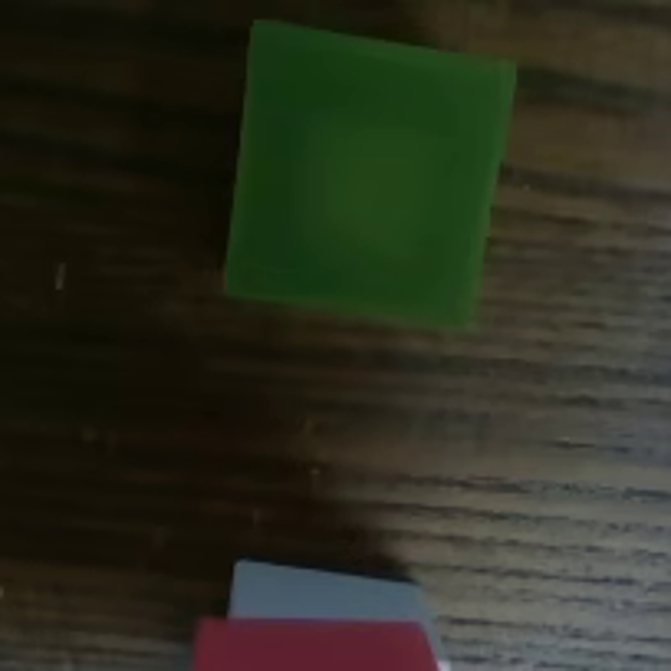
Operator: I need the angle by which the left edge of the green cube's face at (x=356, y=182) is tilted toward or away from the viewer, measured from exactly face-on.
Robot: toward by 6 degrees
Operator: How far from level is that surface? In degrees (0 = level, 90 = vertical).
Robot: 0 degrees
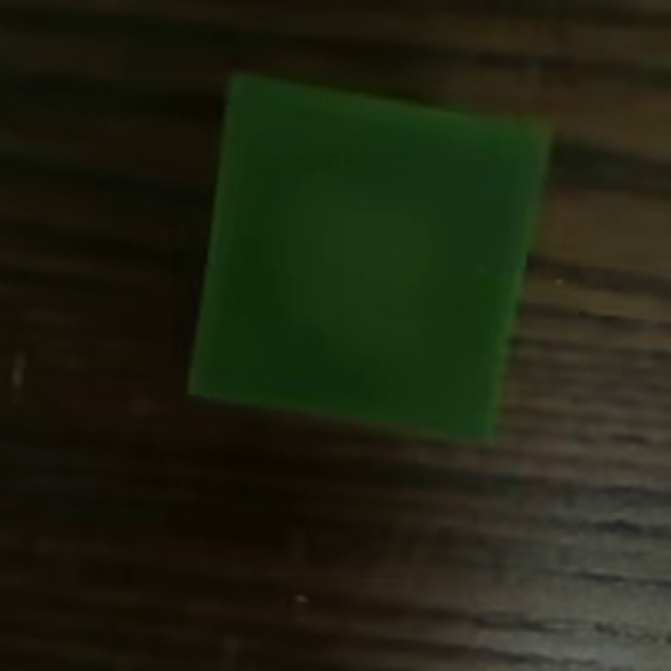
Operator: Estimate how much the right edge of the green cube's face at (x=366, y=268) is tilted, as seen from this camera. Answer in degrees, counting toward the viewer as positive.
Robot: -5
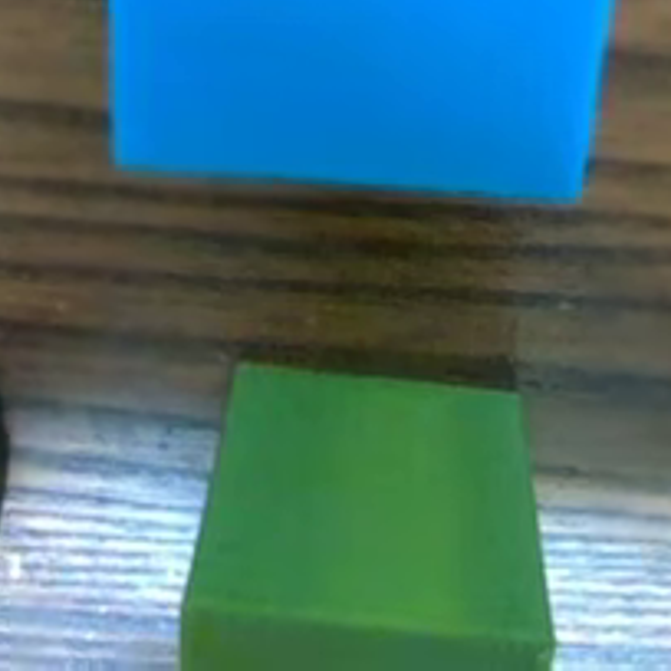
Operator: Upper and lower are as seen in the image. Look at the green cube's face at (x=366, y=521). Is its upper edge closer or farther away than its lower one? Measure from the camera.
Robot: farther away
